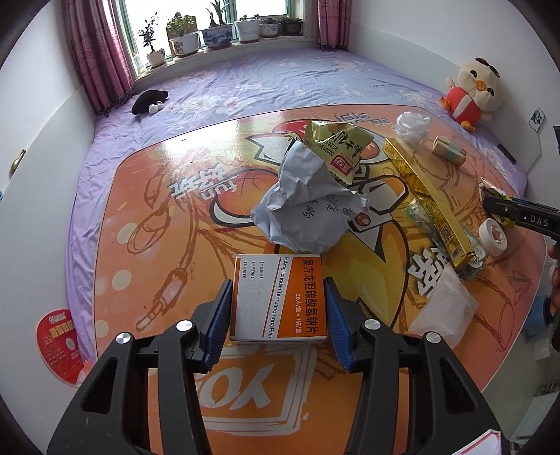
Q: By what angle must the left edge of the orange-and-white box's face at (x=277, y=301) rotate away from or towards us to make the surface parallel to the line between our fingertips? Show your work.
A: Normal (right, down, forward): x=-0.07, y=-0.61, z=-0.79
Line between the fingertips: x=1.00, y=0.01, z=0.02
Result: Turn it 5° towards us.
